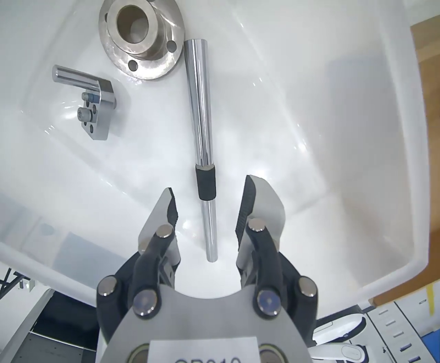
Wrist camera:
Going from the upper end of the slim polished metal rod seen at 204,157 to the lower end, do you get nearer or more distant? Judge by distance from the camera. more distant
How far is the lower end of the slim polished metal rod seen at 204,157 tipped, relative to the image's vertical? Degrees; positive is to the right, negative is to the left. 4
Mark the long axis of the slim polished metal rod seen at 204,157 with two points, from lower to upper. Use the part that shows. 212,262 and 195,39
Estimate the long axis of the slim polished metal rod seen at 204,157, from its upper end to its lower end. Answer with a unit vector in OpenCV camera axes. x=0.02, y=0.86, z=0.52
